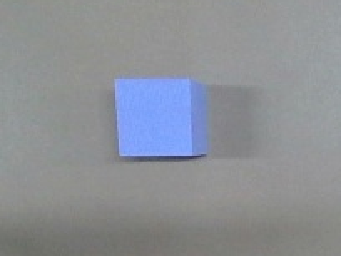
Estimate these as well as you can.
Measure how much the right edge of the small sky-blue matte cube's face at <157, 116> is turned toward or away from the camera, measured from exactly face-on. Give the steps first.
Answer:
Normal (right, down, forward): x=-0.27, y=0.04, z=-0.96
Result: toward by 17 degrees
